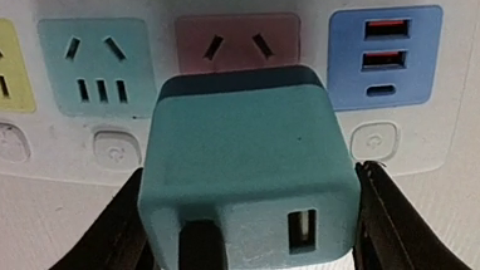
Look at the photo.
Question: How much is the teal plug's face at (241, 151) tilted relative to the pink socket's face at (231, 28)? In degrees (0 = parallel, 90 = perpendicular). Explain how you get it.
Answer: Normal (right, down, forward): (-0.06, -0.74, -0.67)
Other normal: (-0.04, 0.58, -0.81)
Result: 83°

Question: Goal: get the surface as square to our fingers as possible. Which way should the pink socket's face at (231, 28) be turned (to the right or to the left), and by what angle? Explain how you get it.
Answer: Normal (right, down, forward): (-0.04, 0.58, -0.81)
Fingers: (0.02, -0.75, 0.67)
Result: 0°

